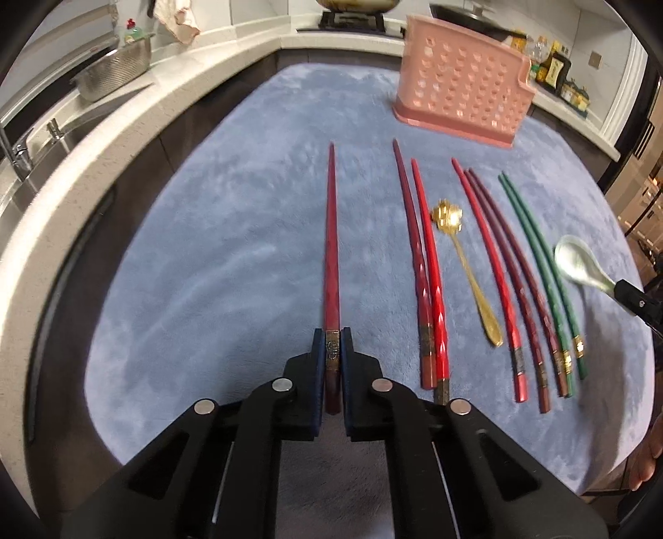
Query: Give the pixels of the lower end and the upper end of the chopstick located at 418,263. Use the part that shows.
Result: 428,389 and 394,139
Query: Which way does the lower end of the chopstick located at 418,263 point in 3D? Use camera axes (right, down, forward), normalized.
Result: [-0.05, 0.87, -0.50]
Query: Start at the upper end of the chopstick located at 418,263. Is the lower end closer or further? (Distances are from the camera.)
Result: Closer
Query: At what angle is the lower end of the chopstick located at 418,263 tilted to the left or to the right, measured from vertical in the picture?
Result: 8° right
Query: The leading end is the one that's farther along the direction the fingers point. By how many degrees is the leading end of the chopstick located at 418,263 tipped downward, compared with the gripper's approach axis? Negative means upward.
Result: -45
